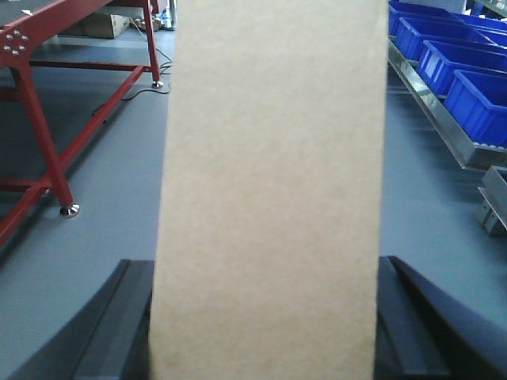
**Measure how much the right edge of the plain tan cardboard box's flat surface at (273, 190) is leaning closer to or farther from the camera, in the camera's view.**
farther from the camera by 3°

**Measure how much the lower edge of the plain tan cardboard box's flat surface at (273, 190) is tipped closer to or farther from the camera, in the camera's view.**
closer to the camera by 3°

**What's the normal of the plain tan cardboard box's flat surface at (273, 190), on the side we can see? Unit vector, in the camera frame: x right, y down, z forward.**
x=-0.01, y=-0.06, z=-1.00

